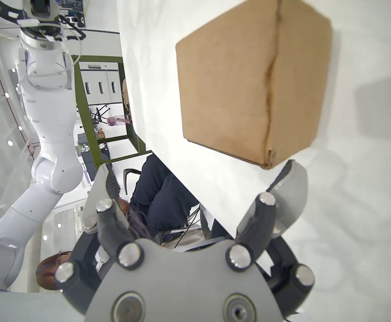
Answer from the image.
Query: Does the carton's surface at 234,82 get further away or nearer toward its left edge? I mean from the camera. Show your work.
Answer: Normal (right, down, forward): x=-0.80, y=0.29, z=-0.53
Result: Further away.
